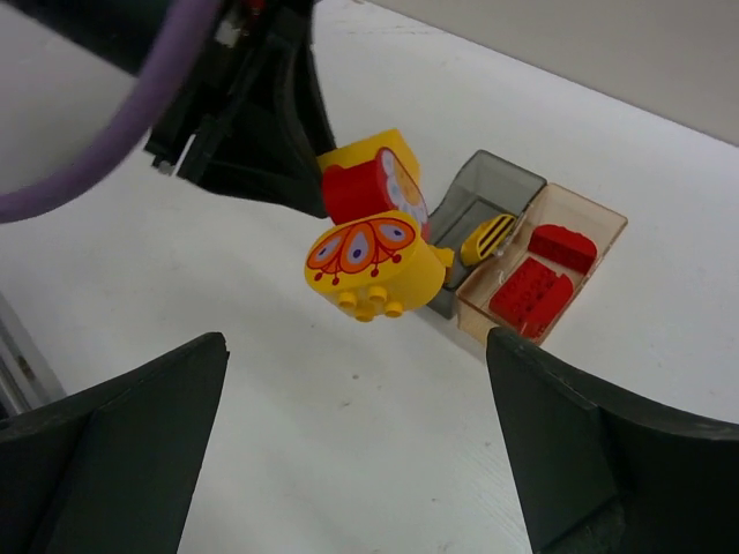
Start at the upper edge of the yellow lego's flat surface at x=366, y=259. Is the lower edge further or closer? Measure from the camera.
Closer

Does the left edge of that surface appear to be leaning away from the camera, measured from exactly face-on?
Yes

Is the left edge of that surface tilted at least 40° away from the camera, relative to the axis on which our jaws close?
No

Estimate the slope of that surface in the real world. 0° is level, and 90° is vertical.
23°

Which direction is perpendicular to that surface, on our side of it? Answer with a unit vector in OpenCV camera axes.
(-0.49, -0.45, -0.74)

